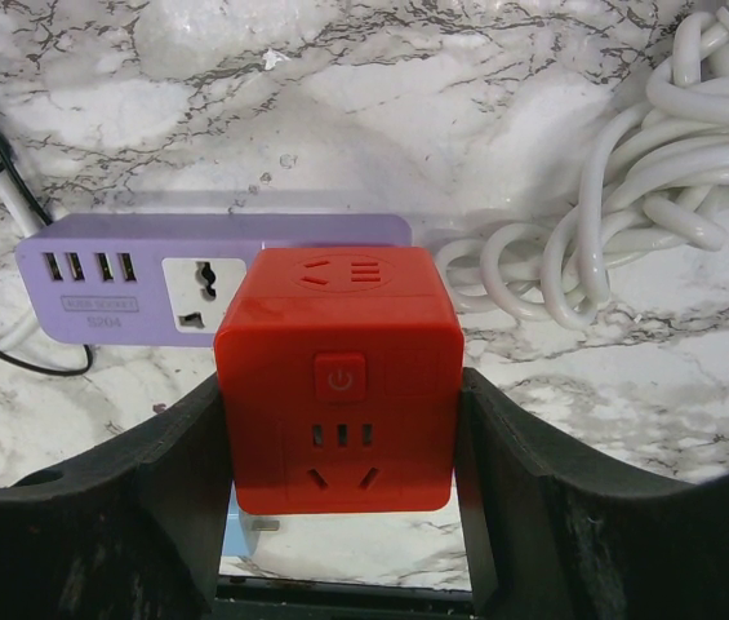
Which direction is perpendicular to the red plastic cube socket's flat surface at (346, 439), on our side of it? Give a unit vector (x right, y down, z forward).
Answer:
(0.04, 0.38, -0.92)
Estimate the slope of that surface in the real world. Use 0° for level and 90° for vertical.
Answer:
9°.
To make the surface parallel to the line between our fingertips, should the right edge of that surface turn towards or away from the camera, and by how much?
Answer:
Turn it 4° towards the camera.
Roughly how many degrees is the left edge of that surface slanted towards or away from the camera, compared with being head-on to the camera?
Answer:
1° towards.
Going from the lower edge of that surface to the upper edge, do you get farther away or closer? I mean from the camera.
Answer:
Closer.
